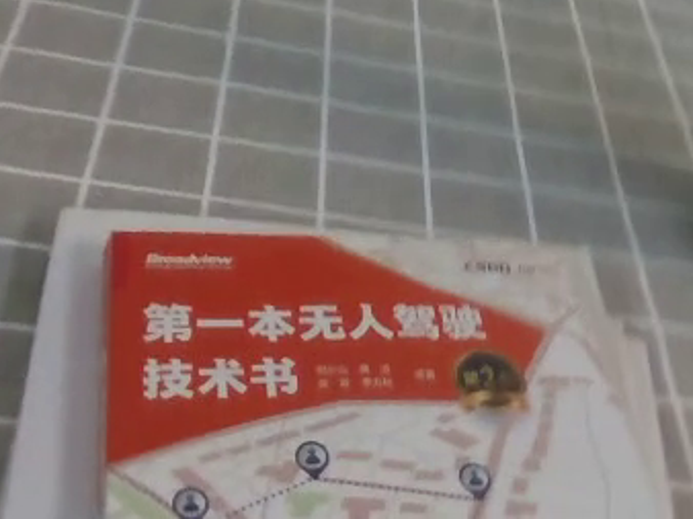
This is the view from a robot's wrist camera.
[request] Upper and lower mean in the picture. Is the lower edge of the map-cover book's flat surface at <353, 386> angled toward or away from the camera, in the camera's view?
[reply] toward
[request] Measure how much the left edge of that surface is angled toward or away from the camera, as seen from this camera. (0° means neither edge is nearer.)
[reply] toward by 13°
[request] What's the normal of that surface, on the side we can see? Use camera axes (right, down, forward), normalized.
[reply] x=0.17, y=-0.68, z=-0.71
